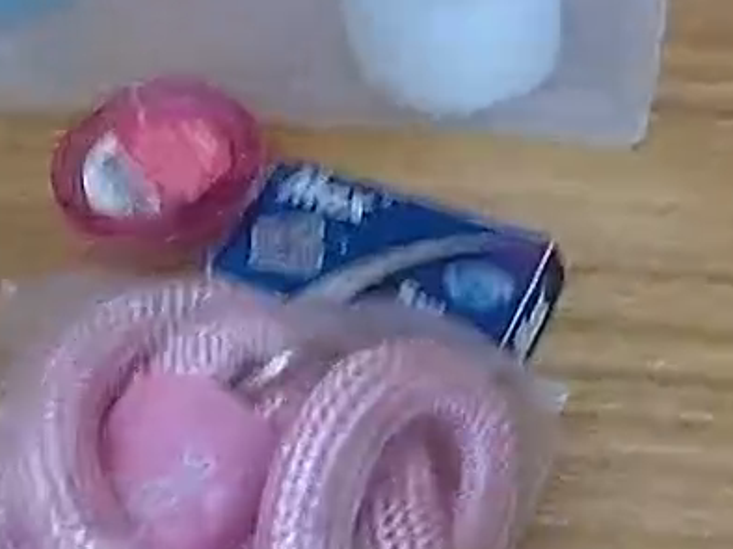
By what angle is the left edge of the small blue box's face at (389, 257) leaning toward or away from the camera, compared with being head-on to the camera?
away by 4°
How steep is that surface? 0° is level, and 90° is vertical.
1°
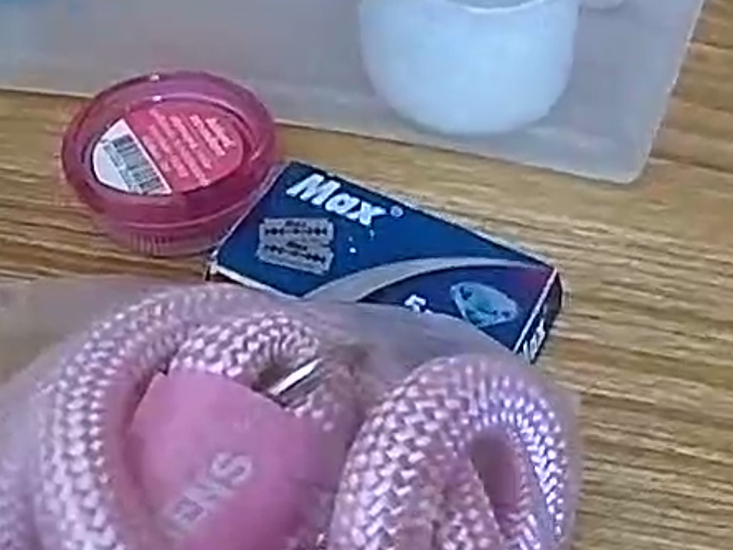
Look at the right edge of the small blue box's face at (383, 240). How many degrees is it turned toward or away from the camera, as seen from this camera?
away by 7°
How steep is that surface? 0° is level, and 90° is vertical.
2°
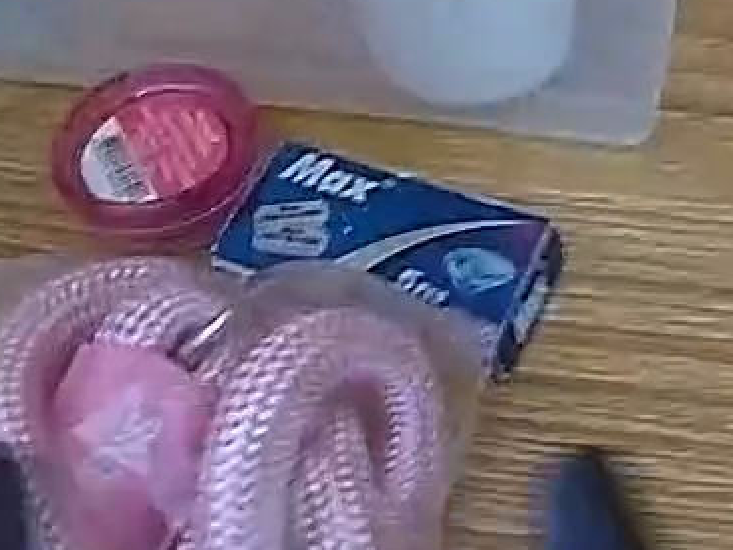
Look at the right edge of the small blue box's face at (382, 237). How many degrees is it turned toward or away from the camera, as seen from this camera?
toward by 4°
